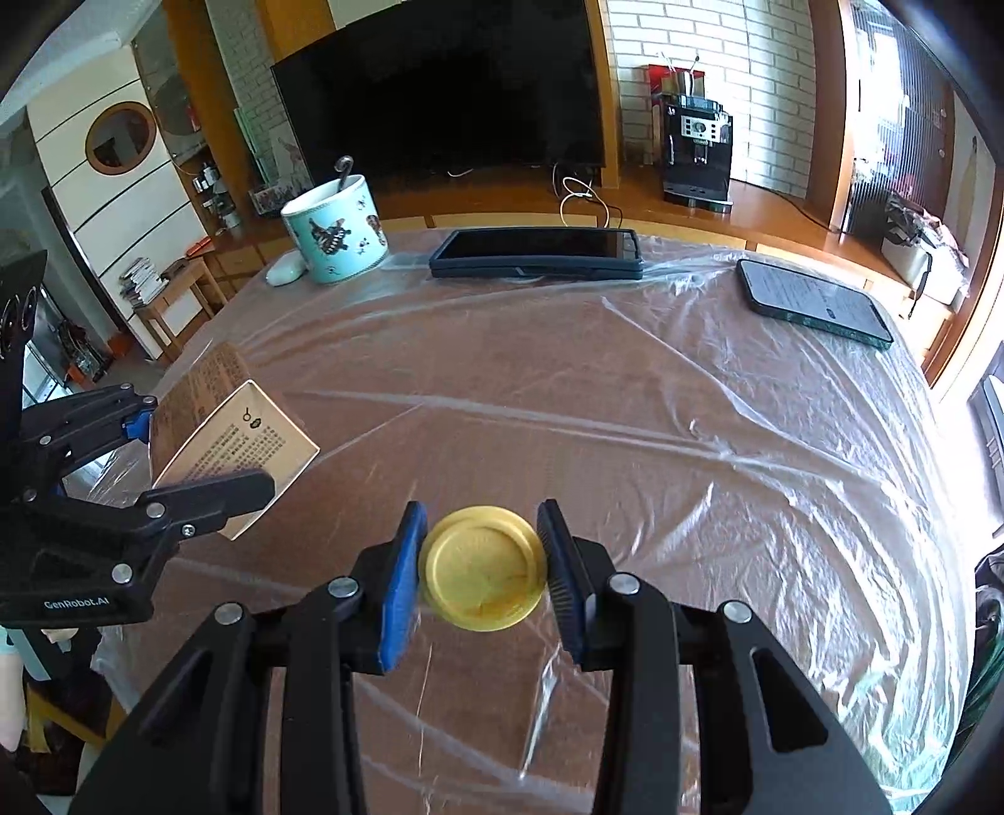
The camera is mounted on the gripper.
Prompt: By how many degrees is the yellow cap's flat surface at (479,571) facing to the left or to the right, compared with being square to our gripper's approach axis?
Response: 5° left

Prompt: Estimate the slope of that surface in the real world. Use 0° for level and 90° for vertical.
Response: 24°

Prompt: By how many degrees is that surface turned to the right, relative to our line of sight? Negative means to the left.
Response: -5

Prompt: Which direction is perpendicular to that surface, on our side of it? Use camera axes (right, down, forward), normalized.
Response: (-0.02, -0.27, -0.96)

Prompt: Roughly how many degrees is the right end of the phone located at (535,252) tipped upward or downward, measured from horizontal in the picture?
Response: 1° down

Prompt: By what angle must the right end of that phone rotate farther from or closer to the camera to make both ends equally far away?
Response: turn it 11° farther from the camera

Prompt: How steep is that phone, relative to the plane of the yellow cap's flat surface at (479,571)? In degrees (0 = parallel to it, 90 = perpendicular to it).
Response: 11°

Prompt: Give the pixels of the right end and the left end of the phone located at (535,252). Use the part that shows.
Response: (641,258) and (428,254)

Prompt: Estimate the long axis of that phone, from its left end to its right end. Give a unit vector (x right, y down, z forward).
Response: (0.96, 0.10, -0.25)

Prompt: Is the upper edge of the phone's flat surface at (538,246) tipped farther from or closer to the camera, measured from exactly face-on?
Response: farther

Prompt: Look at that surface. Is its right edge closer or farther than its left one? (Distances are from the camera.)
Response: closer

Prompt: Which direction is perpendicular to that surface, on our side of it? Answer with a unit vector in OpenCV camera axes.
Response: (-0.13, -0.66, -0.74)

